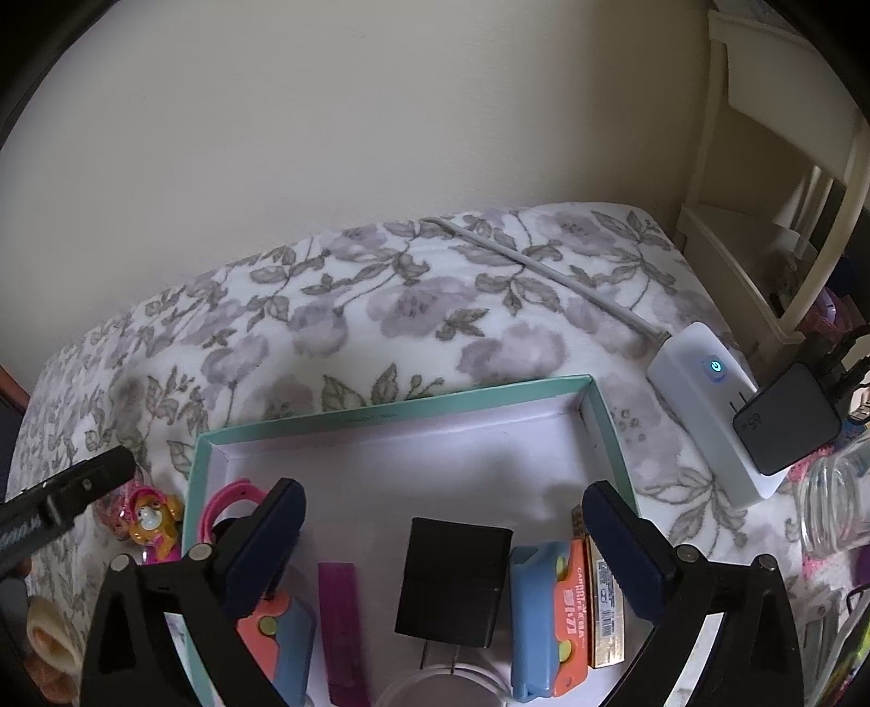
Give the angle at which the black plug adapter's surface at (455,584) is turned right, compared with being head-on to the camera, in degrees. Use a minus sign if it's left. -5
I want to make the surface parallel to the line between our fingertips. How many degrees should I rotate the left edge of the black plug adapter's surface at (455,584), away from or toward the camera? Turn it 8 degrees toward the camera
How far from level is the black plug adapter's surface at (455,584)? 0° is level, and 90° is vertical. 3 degrees
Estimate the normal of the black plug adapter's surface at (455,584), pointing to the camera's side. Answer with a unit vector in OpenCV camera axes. (-0.14, -0.63, -0.76)
